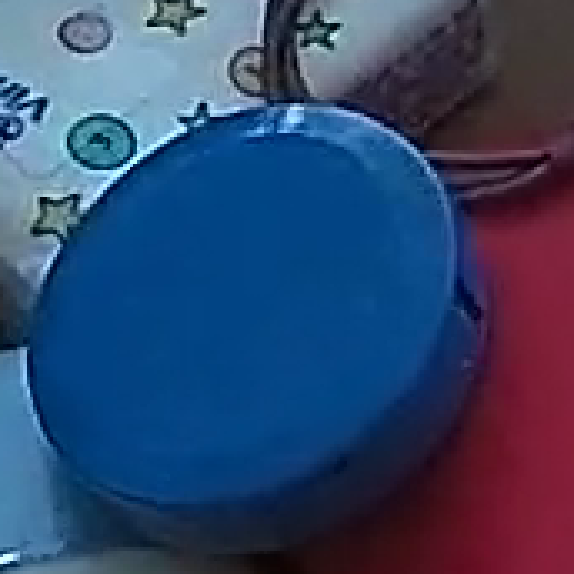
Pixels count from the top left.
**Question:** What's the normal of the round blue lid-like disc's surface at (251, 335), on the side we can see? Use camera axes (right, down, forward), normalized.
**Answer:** (-0.32, -0.49, -0.82)

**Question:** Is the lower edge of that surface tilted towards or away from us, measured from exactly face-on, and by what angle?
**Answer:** 30° towards us.

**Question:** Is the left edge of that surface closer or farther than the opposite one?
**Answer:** Farther.

